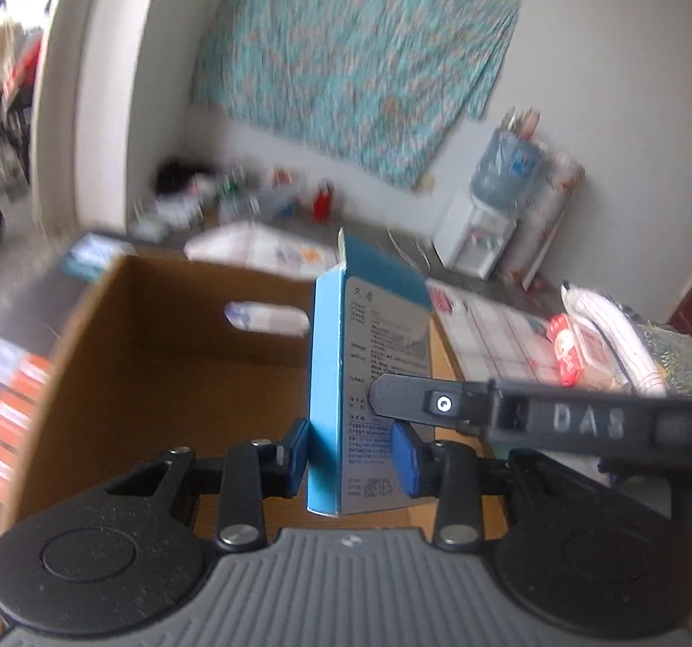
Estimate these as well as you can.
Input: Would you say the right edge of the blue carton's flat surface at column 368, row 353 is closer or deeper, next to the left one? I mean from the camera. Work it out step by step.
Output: Normal (right, down, forward): (0.65, -0.36, -0.67)
Result: deeper
